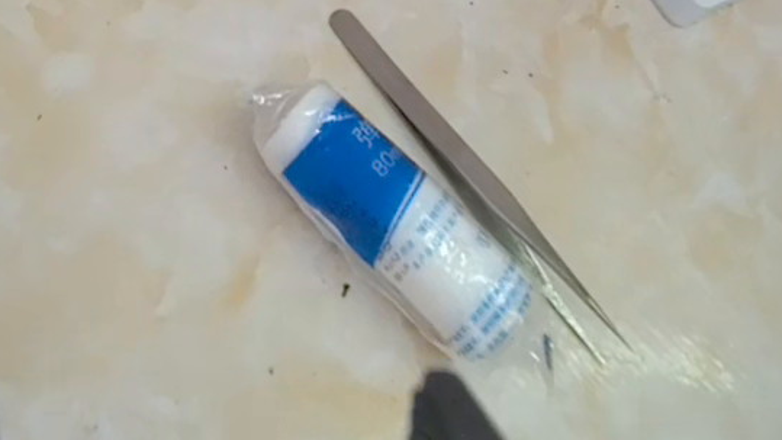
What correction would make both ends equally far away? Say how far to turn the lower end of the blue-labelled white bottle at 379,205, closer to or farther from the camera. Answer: Turn it 1° farther from the camera.
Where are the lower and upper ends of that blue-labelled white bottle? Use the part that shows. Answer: 511,341 and 261,84
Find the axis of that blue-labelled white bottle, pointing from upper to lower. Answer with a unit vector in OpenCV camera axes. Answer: x=0.74, y=0.68, z=0.00
